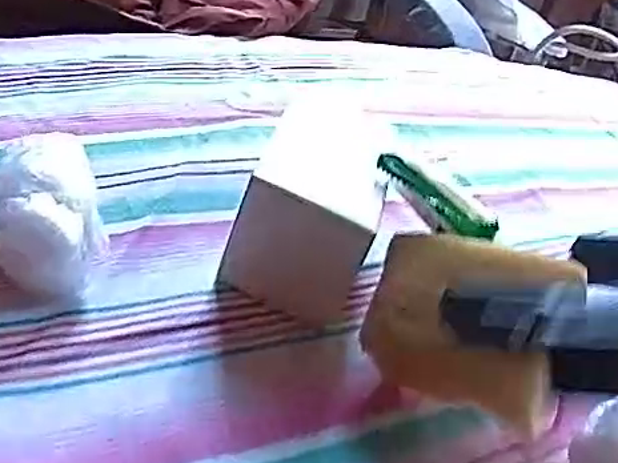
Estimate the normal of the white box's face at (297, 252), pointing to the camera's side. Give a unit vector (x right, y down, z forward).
(-0.18, 0.46, -0.87)
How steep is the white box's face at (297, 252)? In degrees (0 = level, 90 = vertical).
88 deg
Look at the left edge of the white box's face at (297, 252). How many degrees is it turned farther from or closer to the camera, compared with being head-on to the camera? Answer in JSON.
{"direction": "farther", "degrees": 13}
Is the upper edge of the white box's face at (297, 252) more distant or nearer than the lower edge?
nearer
